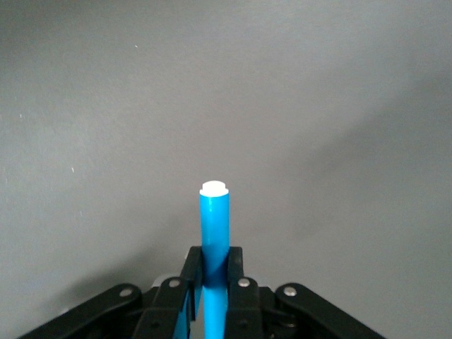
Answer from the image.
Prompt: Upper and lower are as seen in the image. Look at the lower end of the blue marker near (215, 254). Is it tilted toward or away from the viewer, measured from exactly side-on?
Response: Away.

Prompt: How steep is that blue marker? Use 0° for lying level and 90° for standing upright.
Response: 1°.

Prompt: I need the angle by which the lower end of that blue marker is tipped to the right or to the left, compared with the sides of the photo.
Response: Right by 1°.

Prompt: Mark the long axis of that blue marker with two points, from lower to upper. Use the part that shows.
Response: (216, 338) and (214, 181)

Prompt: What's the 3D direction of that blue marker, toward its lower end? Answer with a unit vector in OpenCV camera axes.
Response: (0.00, 0.97, 0.24)

